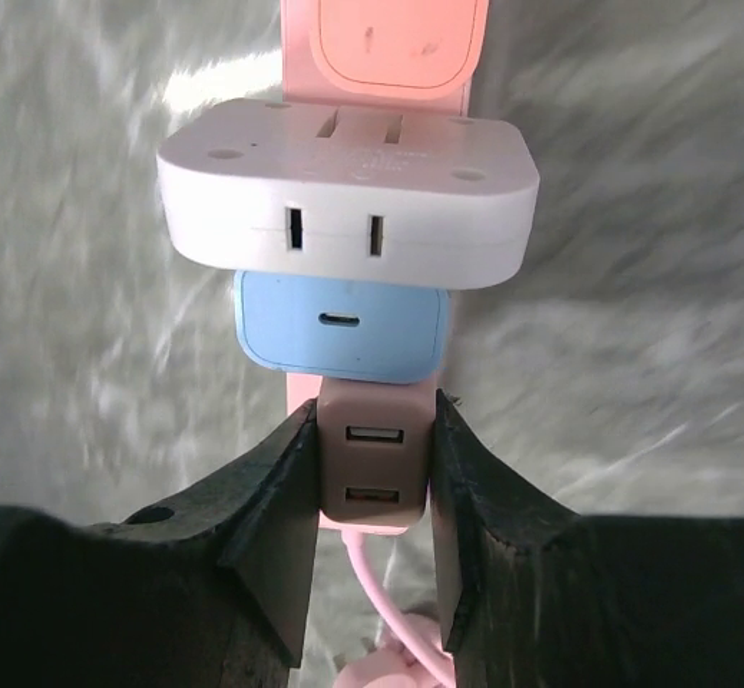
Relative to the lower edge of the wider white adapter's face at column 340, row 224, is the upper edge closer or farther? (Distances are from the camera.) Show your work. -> Normal (right, down, forward): x=-0.10, y=0.54, z=-0.83
Result: closer
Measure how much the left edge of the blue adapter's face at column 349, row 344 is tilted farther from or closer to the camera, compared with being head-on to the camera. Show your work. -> Normal (right, down, forward): x=-0.07, y=0.53, z=-0.85
Result: farther from the camera by 7 degrees
